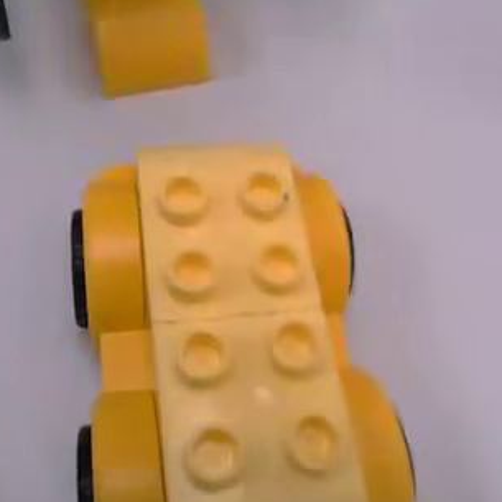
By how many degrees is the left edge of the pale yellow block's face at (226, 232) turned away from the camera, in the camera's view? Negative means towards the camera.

-5

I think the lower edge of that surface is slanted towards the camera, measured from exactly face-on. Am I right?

Yes

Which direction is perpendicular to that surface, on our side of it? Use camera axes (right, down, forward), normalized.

(0.11, -0.46, -0.88)

